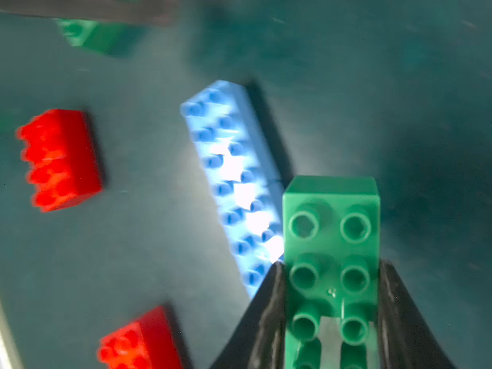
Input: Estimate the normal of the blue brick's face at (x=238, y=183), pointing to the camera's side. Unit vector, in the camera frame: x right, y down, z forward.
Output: (-0.53, 0.11, -0.84)
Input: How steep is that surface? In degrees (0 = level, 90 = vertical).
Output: 2°
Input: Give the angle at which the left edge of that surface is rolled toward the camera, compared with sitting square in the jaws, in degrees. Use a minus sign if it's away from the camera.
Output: -16
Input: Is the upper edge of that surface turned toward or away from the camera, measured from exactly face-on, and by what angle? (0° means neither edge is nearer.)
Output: toward the camera by 7°
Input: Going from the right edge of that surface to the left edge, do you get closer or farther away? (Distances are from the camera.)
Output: farther away
